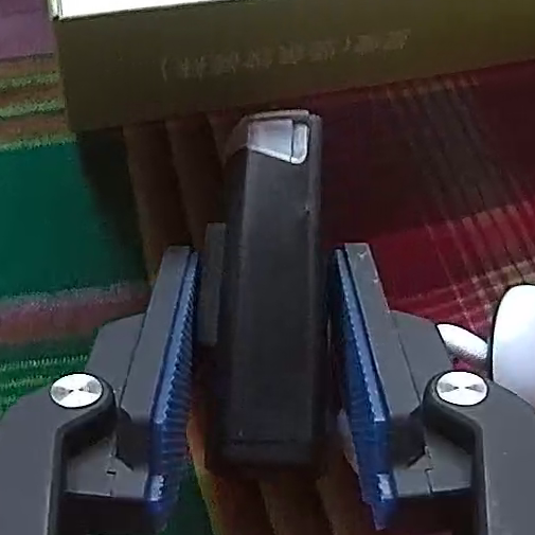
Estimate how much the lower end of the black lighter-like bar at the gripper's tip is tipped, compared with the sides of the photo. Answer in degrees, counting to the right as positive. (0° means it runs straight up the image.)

0

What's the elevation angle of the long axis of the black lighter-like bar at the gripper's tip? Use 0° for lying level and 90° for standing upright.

3 degrees

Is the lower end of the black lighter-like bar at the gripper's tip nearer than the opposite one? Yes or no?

yes

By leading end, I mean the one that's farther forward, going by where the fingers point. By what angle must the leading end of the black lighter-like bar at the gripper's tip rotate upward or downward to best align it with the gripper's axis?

turn it down by 38 degrees

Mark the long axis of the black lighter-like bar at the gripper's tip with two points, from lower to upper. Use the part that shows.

(271, 467) and (271, 110)

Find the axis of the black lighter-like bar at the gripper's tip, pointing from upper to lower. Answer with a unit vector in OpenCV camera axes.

[0.00, 0.93, -0.37]

